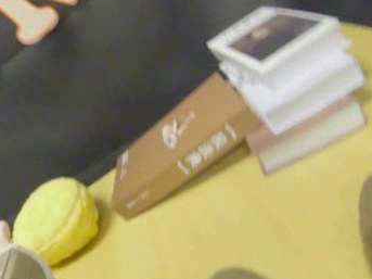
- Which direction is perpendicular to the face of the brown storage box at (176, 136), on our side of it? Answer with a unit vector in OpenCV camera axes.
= (-0.65, -0.65, -0.39)
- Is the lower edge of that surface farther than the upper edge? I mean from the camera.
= nope
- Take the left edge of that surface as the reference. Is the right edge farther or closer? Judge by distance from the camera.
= closer
